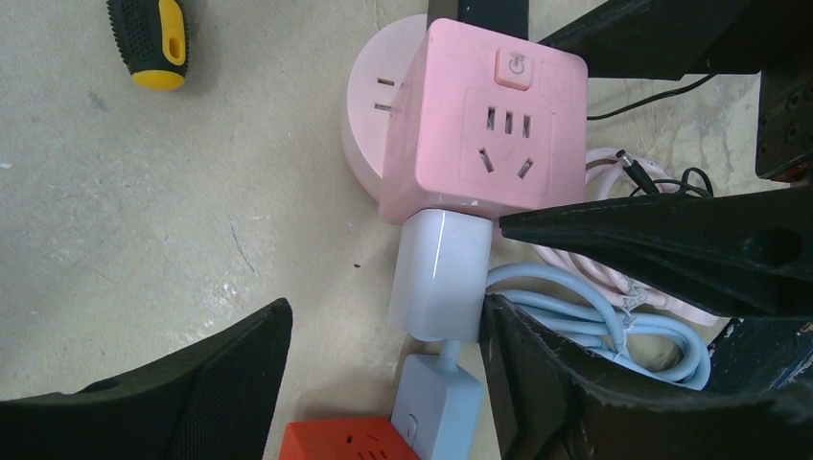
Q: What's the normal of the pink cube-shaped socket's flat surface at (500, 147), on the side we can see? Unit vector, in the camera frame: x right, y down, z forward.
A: x=0.22, y=-0.12, z=-0.97
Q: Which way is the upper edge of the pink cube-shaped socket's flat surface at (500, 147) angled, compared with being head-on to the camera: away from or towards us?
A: away
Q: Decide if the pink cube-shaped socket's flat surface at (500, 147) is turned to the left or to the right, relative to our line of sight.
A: right
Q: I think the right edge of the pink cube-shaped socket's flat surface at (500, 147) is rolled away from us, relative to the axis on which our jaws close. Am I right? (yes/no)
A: yes
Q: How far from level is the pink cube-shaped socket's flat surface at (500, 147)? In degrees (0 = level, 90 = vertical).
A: 12°
